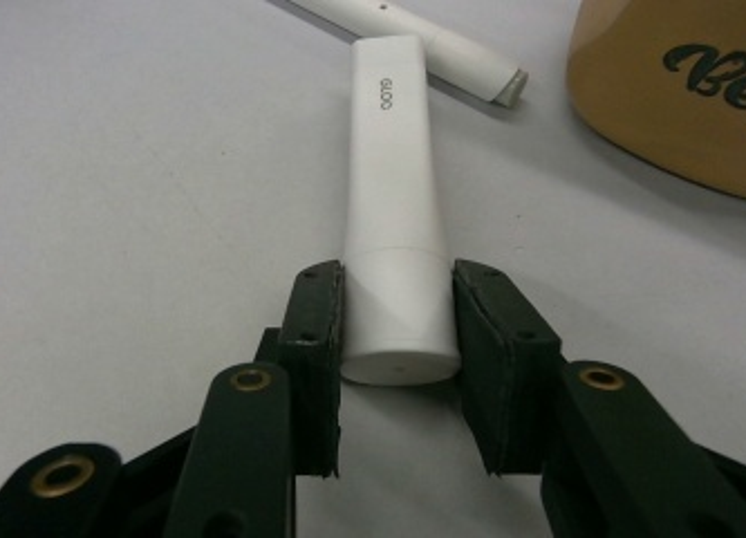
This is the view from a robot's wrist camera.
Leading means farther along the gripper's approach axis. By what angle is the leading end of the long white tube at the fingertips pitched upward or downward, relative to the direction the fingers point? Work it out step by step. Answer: Ends: upper column 397, row 36; lower column 397, row 384
Axis, lower to upper (right, down, forward): (0.03, -0.86, 0.51)
Fingers: (-0.04, -0.31, 0.95)
Result: upward by 42 degrees
